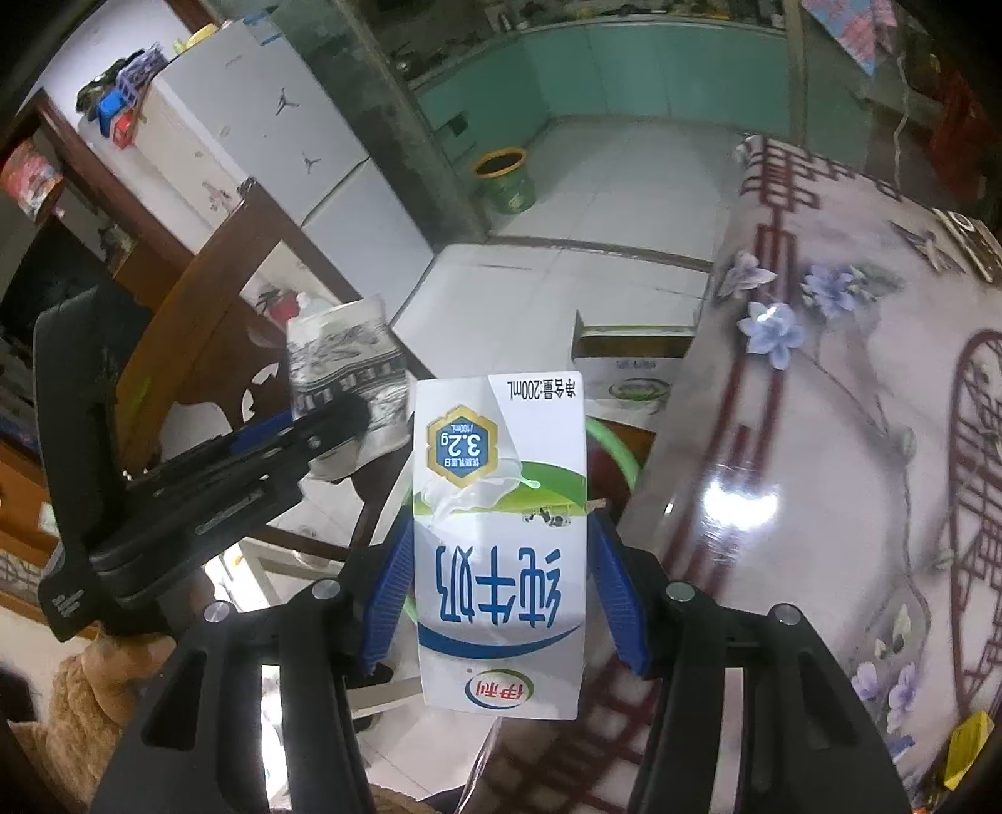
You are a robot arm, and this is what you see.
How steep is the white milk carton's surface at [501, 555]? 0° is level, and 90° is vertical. 18°
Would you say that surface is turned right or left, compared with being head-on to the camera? left
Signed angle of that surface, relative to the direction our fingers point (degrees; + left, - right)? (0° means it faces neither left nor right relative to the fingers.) 13
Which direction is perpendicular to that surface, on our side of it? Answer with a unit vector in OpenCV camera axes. [-0.20, -0.19, -0.96]
